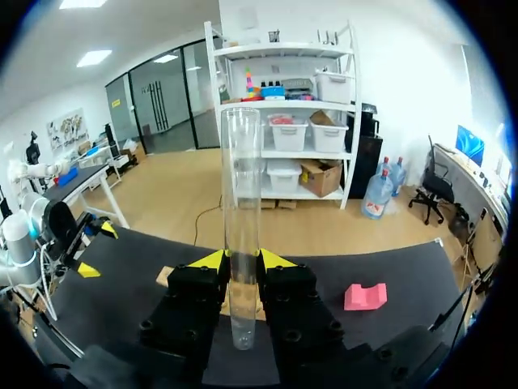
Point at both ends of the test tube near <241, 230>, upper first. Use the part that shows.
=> <241, 108> and <244, 349>
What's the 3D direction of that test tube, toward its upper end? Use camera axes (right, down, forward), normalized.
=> x=-0.01, y=-1.00, z=-0.02
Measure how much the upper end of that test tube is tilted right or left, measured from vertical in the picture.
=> Left by 1 degree
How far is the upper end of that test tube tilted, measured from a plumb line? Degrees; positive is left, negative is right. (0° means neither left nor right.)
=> -10
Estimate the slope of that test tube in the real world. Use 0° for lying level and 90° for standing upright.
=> 57 degrees
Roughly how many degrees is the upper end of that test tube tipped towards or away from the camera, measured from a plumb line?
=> Away by 32 degrees
